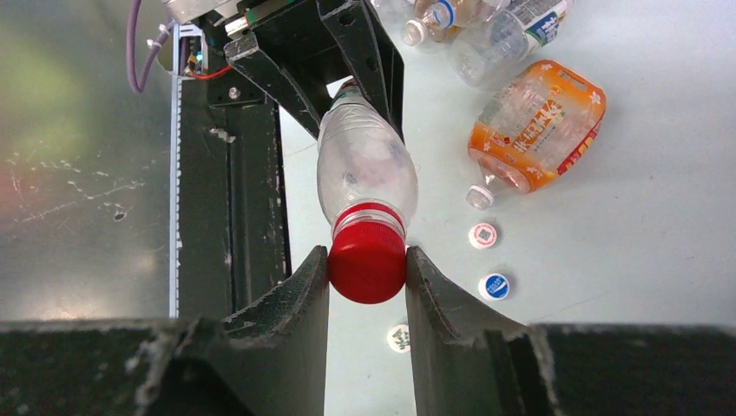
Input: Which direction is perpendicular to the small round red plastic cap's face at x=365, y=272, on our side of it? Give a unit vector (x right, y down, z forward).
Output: (0.00, 0.34, -0.94)
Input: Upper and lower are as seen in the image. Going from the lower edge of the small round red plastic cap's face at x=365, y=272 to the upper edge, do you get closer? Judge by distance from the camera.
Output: Yes.
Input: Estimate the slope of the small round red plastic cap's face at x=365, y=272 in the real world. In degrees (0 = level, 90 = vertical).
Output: 36°.
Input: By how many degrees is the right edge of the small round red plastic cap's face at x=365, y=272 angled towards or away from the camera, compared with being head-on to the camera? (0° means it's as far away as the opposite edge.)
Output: 0°.
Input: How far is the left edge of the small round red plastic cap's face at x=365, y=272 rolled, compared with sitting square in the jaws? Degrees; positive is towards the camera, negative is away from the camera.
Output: 1
